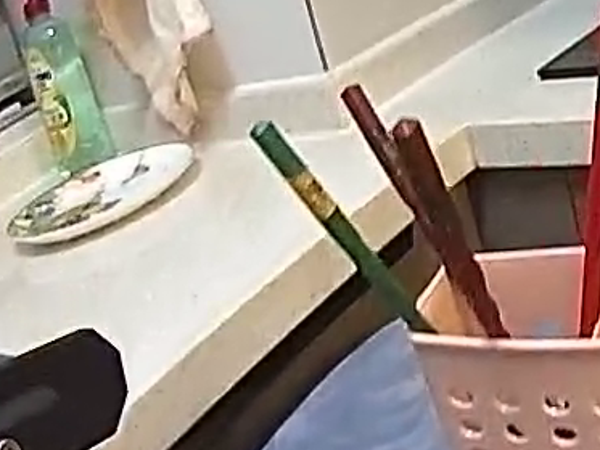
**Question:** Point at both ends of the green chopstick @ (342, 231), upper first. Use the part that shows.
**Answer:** (256, 124) and (429, 336)

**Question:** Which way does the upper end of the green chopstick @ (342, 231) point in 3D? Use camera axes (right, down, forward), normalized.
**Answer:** [-0.59, -0.68, -0.44]

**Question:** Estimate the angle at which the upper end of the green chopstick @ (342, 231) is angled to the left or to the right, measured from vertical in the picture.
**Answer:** 39° left

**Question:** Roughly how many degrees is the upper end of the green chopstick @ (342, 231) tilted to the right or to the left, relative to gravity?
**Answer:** 19° left

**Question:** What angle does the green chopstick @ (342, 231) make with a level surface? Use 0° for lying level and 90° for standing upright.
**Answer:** 70°

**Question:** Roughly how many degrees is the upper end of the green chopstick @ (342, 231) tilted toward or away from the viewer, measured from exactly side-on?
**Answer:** 28° toward

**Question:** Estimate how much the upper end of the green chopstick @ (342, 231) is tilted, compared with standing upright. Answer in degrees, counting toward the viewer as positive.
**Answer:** 8

